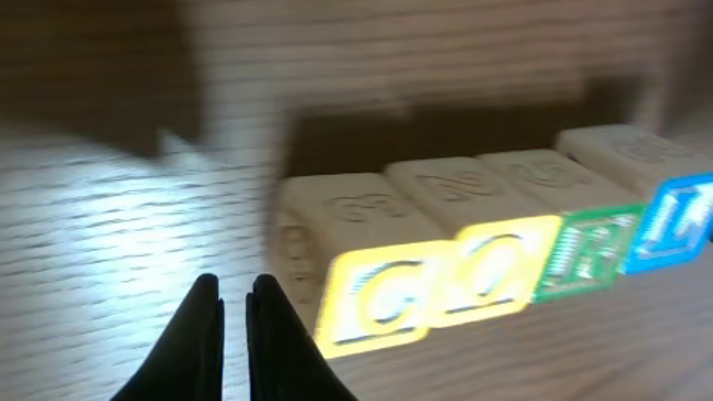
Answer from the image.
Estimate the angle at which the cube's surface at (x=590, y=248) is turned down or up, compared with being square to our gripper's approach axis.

Up by 2°.

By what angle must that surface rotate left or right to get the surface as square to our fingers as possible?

Turn it left by 17°.

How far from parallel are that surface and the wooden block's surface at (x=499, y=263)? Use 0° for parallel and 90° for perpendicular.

0°.

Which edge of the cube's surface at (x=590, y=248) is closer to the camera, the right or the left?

The left edge.

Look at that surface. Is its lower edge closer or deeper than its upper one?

Deeper.

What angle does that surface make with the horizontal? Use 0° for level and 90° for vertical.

1°.

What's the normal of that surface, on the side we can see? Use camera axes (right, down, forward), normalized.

[0.48, 0.50, -0.72]

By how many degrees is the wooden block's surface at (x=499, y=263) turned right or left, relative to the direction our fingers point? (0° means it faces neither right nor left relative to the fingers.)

Right by 17°.

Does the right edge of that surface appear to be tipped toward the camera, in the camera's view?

No.

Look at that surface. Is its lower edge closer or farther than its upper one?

Farther.

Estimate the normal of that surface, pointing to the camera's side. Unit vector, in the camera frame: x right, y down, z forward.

[0.49, 0.50, -0.72]

